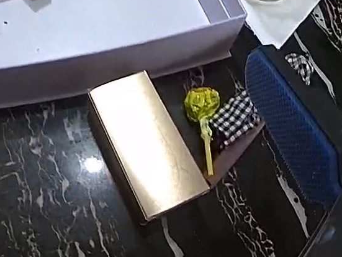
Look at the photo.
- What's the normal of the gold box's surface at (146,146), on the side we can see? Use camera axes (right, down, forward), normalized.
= x=0.15, y=-0.32, z=-0.94
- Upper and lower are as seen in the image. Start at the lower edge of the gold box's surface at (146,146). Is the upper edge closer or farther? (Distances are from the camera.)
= farther
